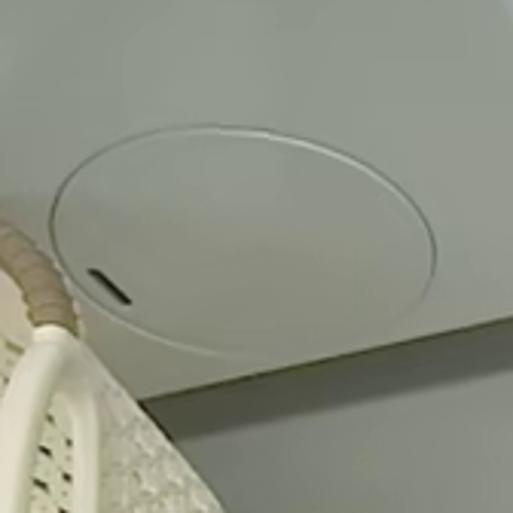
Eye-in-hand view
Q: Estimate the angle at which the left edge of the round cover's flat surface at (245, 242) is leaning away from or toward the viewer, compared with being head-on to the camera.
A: 5° away
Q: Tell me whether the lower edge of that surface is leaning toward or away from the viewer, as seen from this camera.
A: away
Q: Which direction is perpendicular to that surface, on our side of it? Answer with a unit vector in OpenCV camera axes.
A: (-0.05, 0.79, -0.61)
